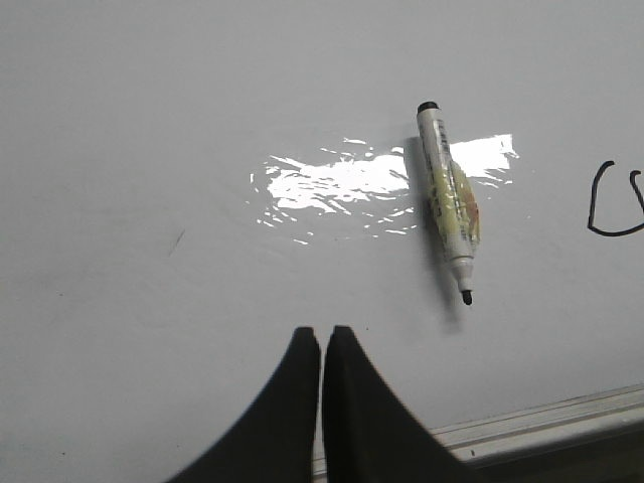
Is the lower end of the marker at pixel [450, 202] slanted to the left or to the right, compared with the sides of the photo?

Right.

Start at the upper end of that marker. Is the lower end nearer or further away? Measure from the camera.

Nearer.

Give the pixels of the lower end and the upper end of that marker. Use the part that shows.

[475, 303] and [427, 102]

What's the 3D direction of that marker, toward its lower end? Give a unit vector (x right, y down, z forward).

(0.13, 0.95, -0.29)

